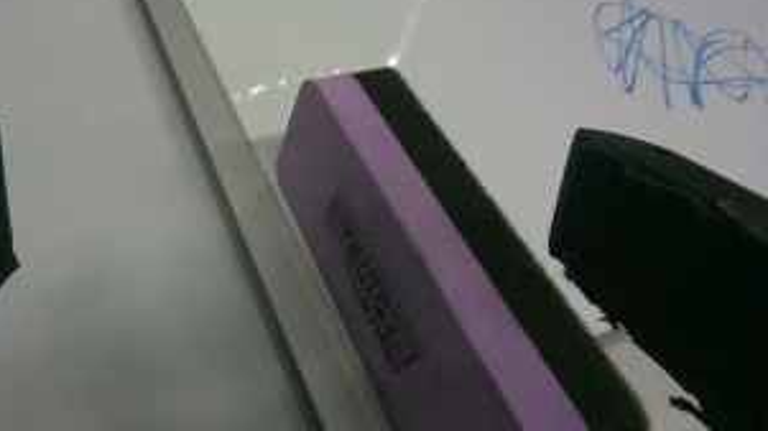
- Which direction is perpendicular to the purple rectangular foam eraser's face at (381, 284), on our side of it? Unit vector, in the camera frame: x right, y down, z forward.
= (-0.80, 0.20, -0.57)
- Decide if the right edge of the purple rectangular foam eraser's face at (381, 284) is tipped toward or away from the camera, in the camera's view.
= Toward
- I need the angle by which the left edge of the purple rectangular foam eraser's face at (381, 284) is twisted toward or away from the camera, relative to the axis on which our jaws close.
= 68° away
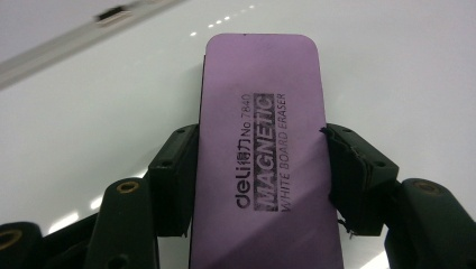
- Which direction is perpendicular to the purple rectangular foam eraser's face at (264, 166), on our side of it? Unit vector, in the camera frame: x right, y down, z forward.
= (0.02, -0.33, -0.94)
